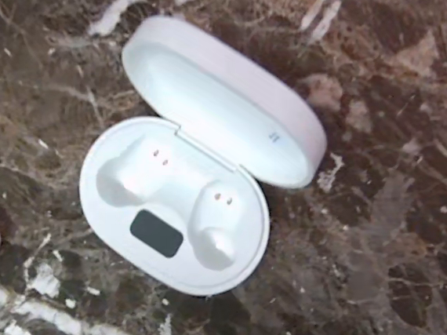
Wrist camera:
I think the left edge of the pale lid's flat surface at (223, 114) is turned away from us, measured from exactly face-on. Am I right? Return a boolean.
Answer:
True
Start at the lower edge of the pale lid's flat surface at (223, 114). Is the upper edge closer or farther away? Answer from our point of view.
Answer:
Closer
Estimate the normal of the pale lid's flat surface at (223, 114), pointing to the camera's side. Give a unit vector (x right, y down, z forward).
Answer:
(-0.51, 0.79, -0.34)
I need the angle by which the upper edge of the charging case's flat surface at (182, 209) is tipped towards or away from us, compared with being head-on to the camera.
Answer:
Away from us by 14°
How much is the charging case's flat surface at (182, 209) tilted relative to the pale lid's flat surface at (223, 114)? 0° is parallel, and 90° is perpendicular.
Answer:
89°
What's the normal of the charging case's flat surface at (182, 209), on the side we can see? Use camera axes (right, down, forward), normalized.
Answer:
(0.11, -0.31, -0.94)
